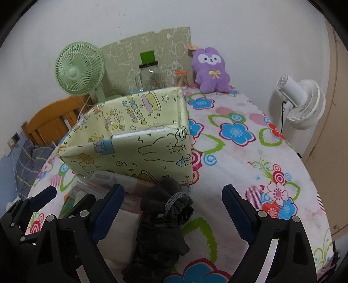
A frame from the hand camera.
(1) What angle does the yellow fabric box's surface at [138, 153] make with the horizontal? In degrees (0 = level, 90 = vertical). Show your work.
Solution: Normal (right, down, forward): x=0.02, y=0.65, z=-0.76
Up: x=-0.14, y=-0.76, z=-0.63
Result: 88 deg
